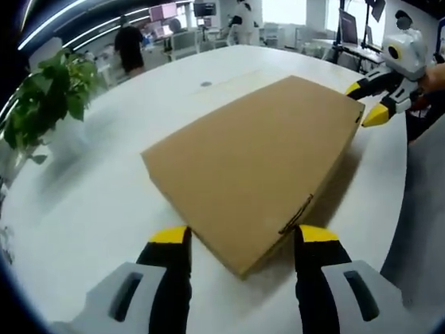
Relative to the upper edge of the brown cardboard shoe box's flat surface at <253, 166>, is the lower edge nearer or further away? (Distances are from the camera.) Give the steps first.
Normal (right, down, forward): (-0.12, -0.64, -0.76)
Result: nearer
